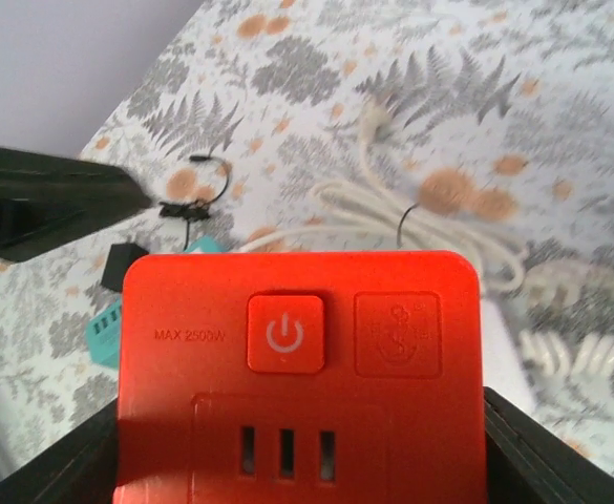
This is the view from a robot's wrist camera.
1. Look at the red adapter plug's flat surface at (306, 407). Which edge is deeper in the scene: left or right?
Left
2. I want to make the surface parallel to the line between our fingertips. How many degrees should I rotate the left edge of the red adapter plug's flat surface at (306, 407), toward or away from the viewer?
Turn it toward the viewer by 8 degrees
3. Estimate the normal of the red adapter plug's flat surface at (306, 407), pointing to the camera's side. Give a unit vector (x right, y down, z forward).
x=-0.14, y=-0.13, z=-0.98
